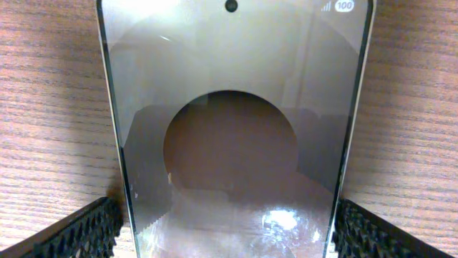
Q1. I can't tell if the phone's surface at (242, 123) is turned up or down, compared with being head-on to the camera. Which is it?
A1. Down

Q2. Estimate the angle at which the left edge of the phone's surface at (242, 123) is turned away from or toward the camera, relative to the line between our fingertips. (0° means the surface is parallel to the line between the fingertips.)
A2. 1 degree away from the camera

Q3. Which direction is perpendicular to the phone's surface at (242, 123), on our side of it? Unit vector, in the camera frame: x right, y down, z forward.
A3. [-0.02, 0.34, -0.94]

